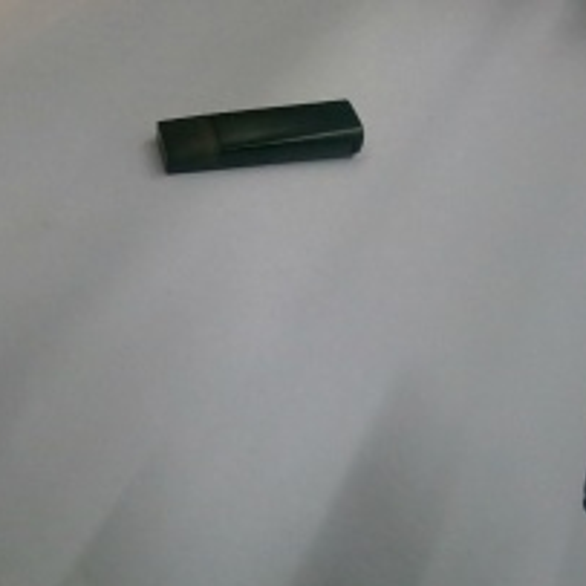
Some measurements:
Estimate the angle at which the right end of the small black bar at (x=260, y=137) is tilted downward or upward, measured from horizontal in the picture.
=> 6° upward
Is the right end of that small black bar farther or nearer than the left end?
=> farther
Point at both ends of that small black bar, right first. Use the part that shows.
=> (x=362, y=125) and (x=160, y=148)
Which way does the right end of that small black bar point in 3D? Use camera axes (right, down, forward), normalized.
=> [0.94, -0.15, 0.30]
